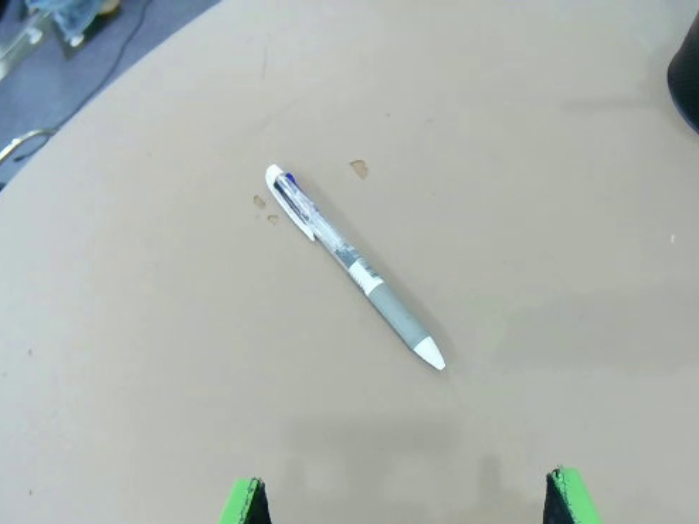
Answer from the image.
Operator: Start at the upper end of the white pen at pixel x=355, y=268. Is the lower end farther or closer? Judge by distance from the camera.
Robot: closer
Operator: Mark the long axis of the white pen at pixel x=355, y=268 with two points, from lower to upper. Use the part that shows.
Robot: x=445, y=367 and x=265, y=170
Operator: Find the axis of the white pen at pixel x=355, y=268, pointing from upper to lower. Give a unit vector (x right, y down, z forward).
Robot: x=0.62, y=0.68, z=-0.38
